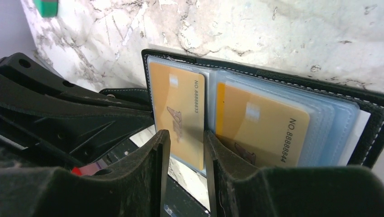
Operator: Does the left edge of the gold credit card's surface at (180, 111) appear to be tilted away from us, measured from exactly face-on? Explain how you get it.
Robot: Normal (right, down, forward): (-0.67, 0.37, -0.65)
Result: yes
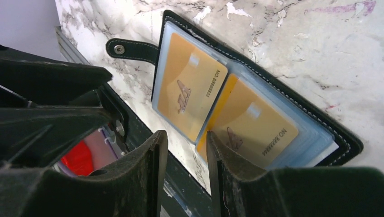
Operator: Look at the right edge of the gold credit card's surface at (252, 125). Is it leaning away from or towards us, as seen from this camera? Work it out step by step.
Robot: Normal (right, down, forward): (-0.75, 0.24, -0.62)
Result: towards us
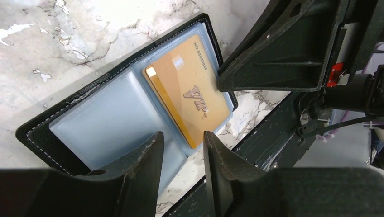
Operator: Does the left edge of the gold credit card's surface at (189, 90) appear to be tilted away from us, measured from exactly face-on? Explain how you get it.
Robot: Normal (right, down, forward): (0.57, 0.16, -0.81)
Result: no
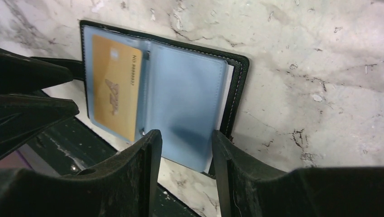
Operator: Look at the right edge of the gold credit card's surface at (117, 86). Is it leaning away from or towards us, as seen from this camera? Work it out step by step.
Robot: Normal (right, down, forward): (-0.47, 0.30, -0.83)
Result: towards us
